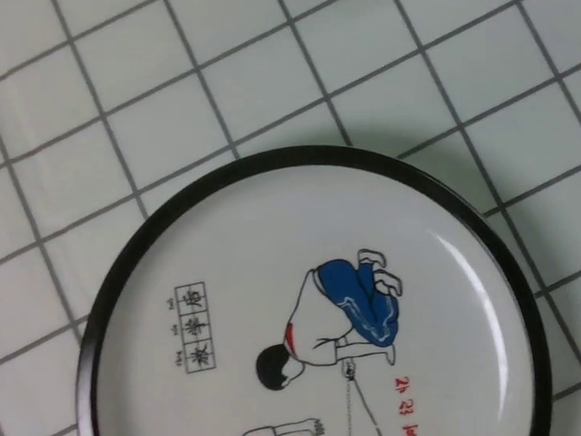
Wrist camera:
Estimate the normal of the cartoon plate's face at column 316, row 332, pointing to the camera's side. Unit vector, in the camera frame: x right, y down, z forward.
(-0.21, -0.03, -0.98)

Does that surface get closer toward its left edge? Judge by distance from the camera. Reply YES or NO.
NO

